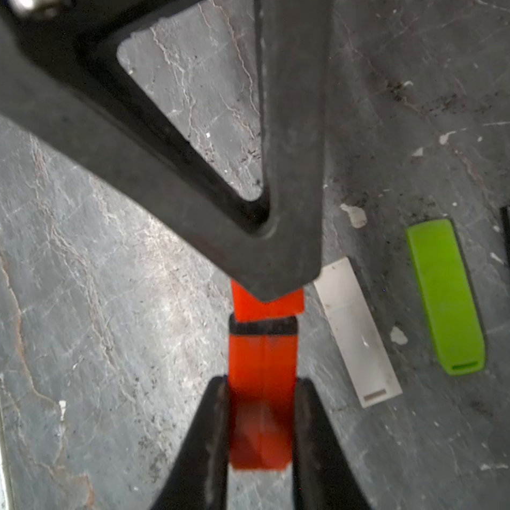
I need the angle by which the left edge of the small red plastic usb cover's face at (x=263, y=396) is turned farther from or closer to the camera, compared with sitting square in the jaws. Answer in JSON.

{"direction": "closer", "degrees": 1}

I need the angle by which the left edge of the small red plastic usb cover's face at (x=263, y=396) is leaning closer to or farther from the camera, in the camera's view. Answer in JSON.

{"direction": "none", "degrees": 0}

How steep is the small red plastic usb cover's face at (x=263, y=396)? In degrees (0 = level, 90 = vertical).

13 deg

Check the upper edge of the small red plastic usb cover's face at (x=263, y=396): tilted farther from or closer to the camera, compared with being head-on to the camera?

closer

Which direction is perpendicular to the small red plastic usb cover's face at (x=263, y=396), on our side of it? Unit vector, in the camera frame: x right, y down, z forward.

[-0.02, 0.25, -0.97]

